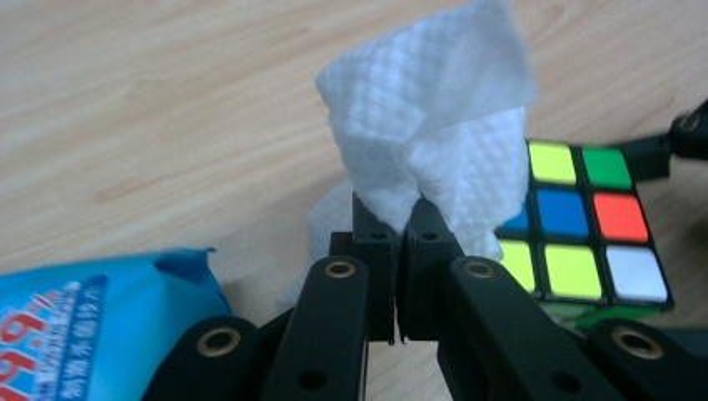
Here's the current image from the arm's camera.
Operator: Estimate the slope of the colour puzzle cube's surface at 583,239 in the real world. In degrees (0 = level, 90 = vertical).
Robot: 4°
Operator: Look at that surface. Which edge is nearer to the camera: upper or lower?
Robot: lower
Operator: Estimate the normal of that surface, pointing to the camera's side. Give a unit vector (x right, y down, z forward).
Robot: x=-0.01, y=-0.50, z=-0.87
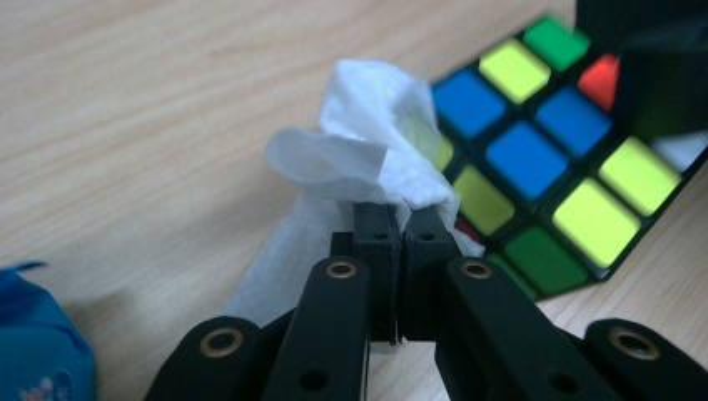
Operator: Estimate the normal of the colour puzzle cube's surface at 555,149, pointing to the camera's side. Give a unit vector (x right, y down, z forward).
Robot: x=0.09, y=-0.40, z=-0.91
